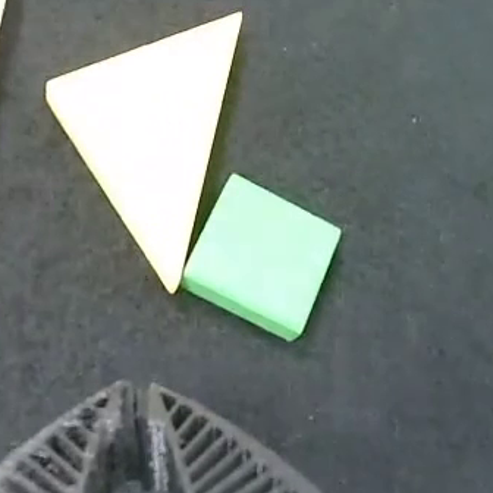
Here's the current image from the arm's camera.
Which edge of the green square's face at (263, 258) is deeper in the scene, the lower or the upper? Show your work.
Normal (right, down, forward): x=0.29, y=-0.40, z=-0.87
Result: The upper edge

